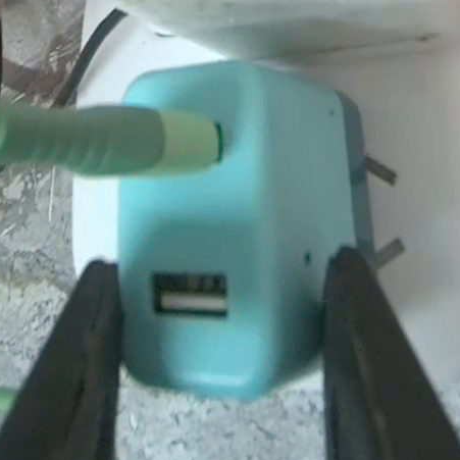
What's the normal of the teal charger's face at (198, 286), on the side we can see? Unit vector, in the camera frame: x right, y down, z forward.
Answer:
x=-0.36, y=0.09, z=-0.93
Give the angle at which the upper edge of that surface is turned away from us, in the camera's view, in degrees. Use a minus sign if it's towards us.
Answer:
-9
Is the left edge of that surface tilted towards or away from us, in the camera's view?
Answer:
Away.
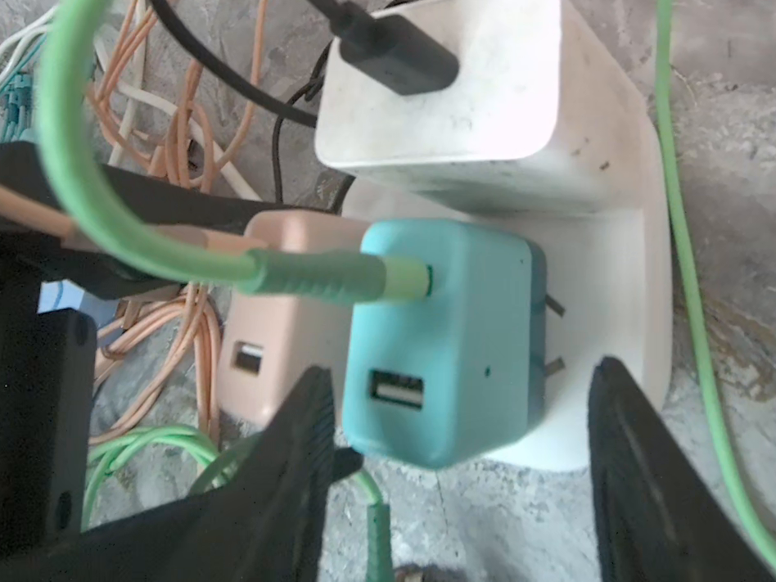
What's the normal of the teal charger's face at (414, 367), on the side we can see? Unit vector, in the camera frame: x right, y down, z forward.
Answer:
x=-0.58, y=-0.01, z=-0.81
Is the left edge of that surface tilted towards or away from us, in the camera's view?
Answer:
Away.
